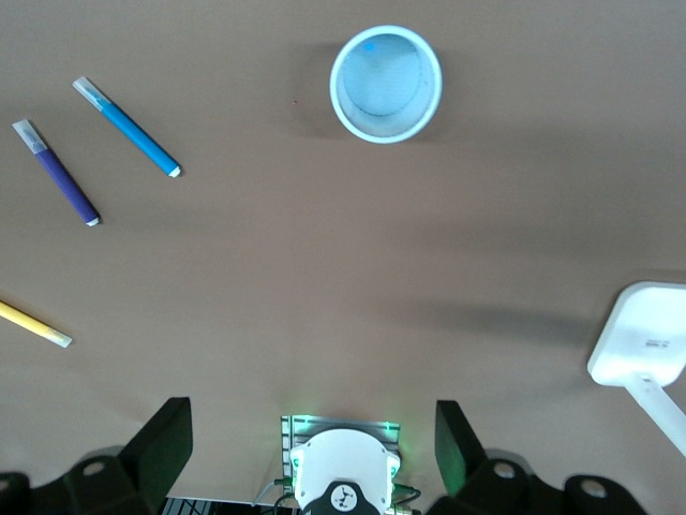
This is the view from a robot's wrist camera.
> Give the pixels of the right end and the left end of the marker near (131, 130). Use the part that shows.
(178, 174) and (77, 79)
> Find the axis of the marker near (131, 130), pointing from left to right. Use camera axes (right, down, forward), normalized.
[0.67, 0.68, 0.31]
